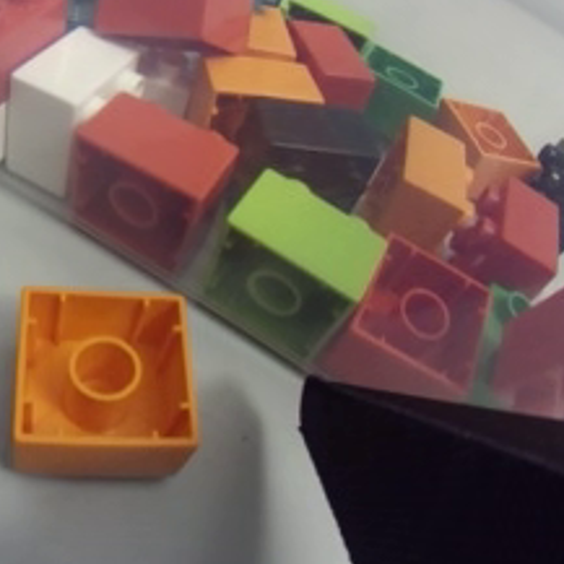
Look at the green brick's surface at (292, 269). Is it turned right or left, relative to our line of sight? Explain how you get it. Normal (right, down, forward): (-0.43, 0.66, -0.62)
Result: Left
